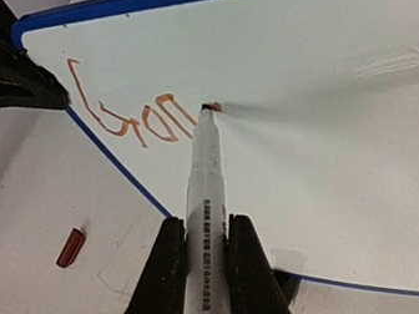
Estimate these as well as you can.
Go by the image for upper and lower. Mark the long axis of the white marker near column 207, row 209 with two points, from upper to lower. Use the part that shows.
column 207, row 105 and column 207, row 313
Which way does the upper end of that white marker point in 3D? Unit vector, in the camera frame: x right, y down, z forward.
x=0.00, y=-0.55, z=0.84
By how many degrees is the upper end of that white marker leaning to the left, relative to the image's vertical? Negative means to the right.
0
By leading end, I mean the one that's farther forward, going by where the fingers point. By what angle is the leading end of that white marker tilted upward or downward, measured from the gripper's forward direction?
Down by 12°.
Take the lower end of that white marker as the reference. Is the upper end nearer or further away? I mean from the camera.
Further away.
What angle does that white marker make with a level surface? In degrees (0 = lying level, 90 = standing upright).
28°.
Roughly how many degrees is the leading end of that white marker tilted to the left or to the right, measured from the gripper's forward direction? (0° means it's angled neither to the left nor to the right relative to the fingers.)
0°.
